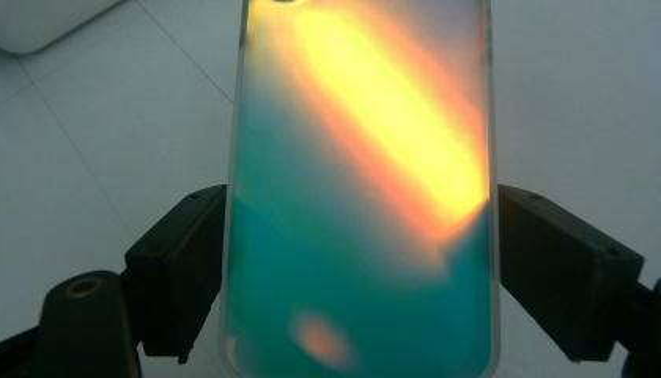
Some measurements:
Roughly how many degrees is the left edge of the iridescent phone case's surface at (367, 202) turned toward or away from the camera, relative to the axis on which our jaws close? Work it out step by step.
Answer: Normal (right, down, forward): [0.00, -0.11, -0.99]
Line between the fingertips: [1.00, 0.01, 0.02]
Result: Away from the camera by 1°.
